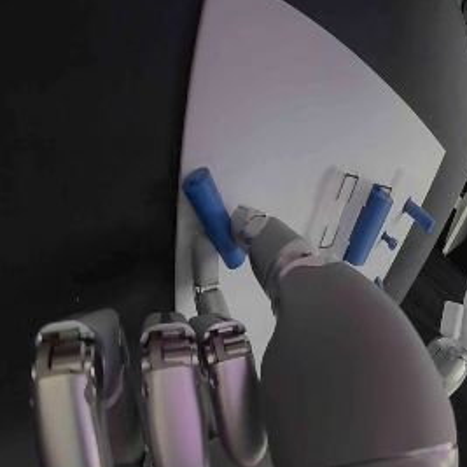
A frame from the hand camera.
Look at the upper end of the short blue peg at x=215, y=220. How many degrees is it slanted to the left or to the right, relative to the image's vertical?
25 degrees left.

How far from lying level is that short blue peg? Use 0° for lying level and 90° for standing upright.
3 degrees.

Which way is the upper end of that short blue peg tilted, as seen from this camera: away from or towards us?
Towards.

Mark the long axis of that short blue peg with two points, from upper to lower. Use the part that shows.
x=192, y=171 and x=237, y=268

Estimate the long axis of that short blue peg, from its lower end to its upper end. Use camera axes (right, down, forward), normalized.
x=-0.35, y=-0.67, z=-0.65

